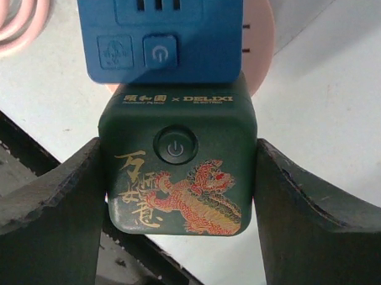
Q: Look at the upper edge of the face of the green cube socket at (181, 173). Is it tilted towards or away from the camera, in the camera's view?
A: towards the camera
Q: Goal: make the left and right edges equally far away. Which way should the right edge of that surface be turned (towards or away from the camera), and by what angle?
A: turn it 4 degrees away from the camera
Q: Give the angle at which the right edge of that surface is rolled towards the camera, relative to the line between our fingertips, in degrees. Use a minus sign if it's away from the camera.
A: 3
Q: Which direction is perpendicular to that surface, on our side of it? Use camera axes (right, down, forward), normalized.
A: (-0.03, 0.43, -0.90)
